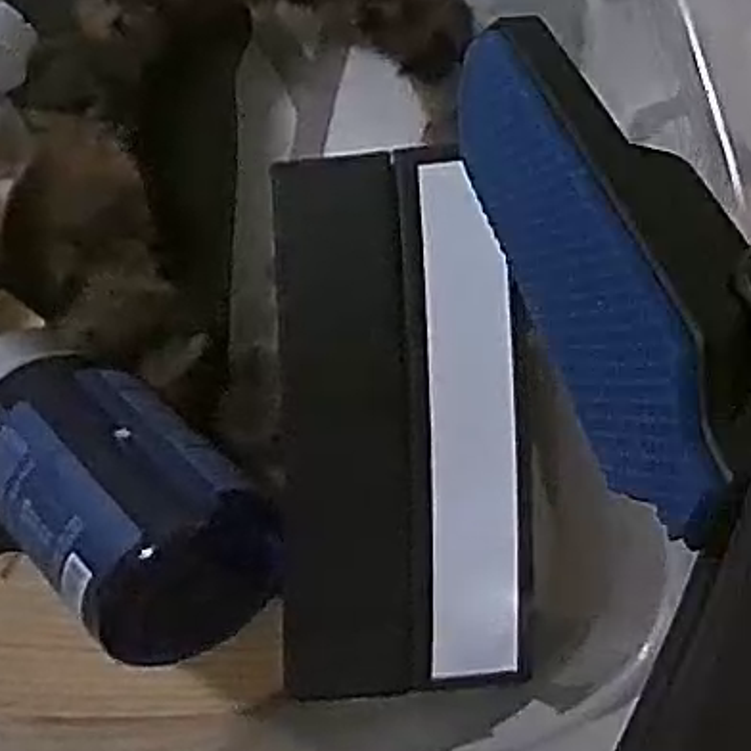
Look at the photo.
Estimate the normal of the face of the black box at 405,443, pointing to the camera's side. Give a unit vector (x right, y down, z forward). x=-0.05, y=0.03, z=-1.00
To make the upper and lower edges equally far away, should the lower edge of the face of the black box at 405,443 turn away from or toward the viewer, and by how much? Turn it 5 degrees toward the viewer.
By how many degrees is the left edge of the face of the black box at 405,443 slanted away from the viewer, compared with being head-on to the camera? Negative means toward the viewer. 1
